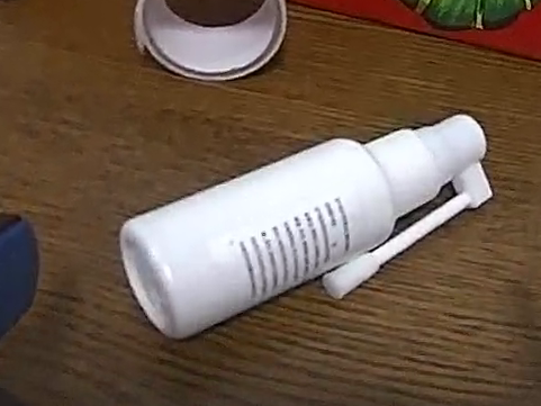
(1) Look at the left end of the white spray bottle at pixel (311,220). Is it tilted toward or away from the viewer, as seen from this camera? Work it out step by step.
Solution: Ends: left (129,286); right (491,148)
Axis, right to left (right, down, forward): x=-0.80, y=0.28, z=-0.54
Result: toward the viewer
